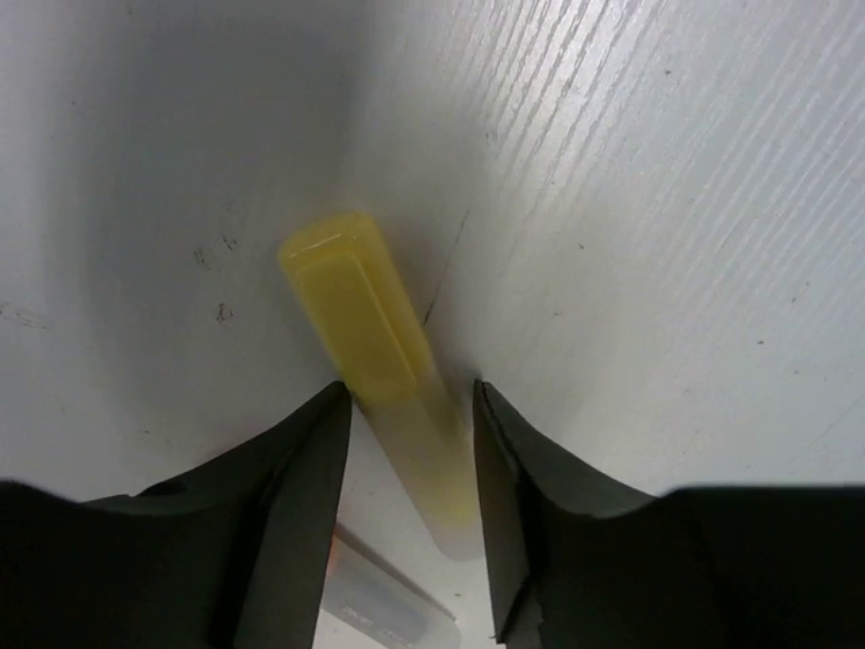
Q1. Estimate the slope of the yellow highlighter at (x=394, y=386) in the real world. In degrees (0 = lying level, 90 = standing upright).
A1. 2 degrees

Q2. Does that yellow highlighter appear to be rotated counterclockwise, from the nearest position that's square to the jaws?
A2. Yes

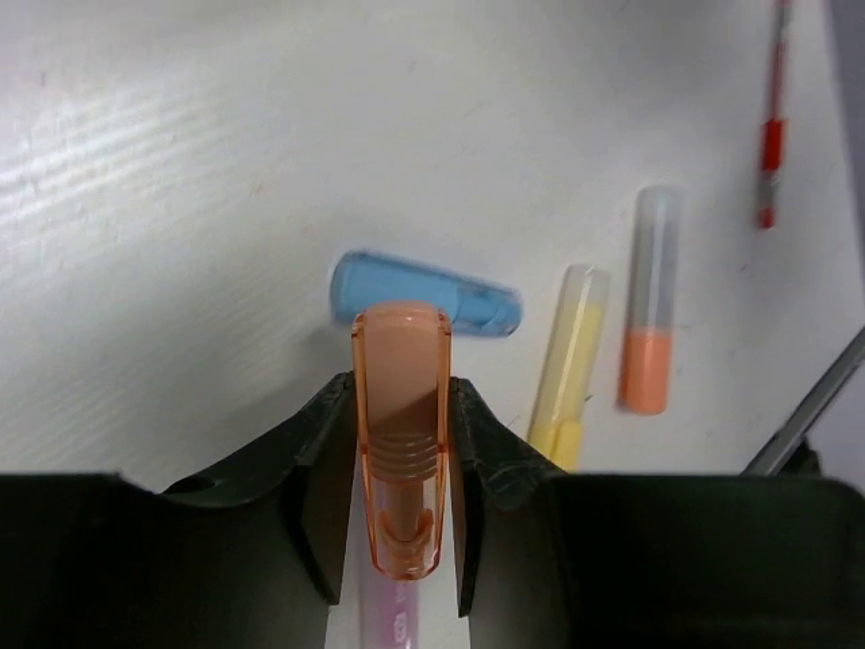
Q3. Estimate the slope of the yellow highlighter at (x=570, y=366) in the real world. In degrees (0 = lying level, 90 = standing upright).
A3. 2 degrees

